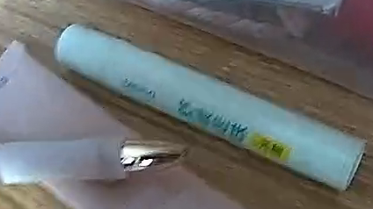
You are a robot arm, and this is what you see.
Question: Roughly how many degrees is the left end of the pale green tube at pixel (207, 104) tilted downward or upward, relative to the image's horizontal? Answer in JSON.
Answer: {"direction": "up", "degrees": 24}

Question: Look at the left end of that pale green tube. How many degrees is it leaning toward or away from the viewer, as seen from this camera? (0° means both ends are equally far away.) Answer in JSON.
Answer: {"direction": "away", "degrees": 25}

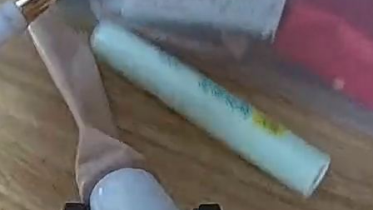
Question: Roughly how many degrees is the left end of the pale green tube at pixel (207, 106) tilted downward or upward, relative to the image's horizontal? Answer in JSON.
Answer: {"direction": "up", "degrees": 34}

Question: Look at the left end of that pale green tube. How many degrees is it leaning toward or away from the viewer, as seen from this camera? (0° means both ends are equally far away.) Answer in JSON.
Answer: {"direction": "away", "degrees": 27}

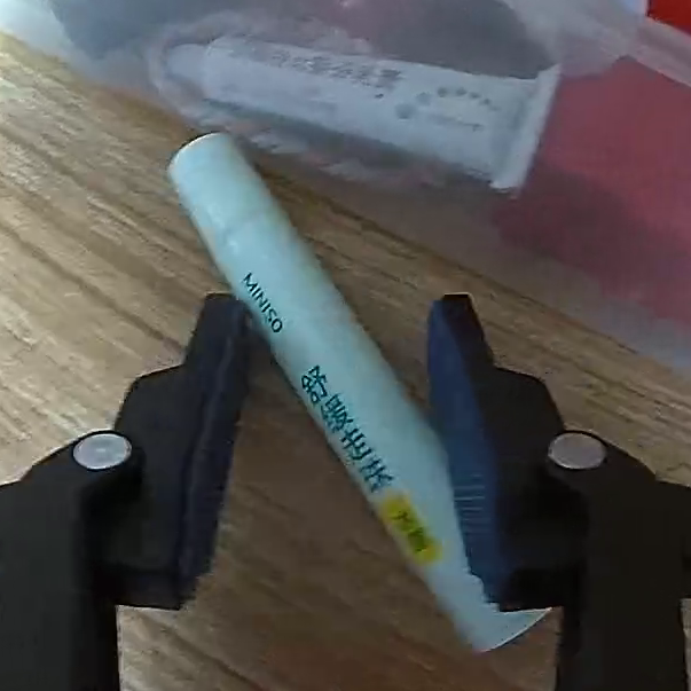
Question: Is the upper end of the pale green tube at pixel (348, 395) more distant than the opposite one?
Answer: yep

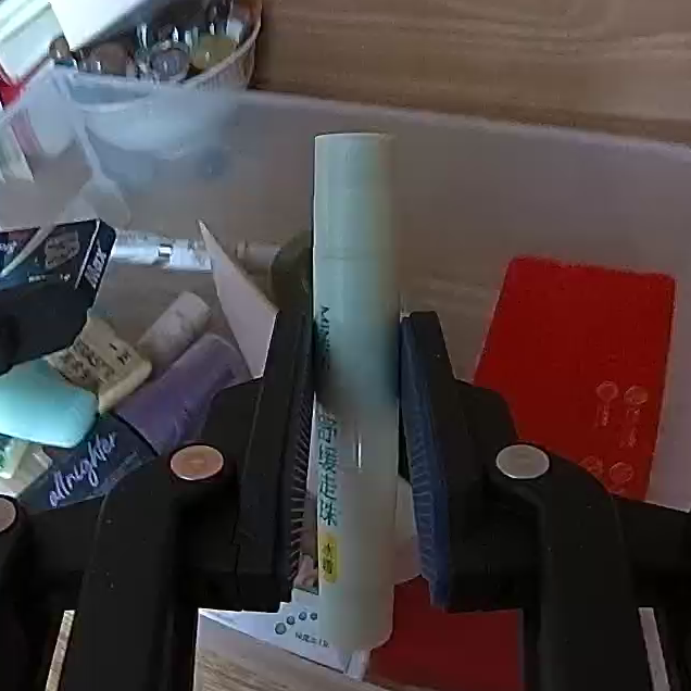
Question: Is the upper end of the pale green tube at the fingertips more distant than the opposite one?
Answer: nope

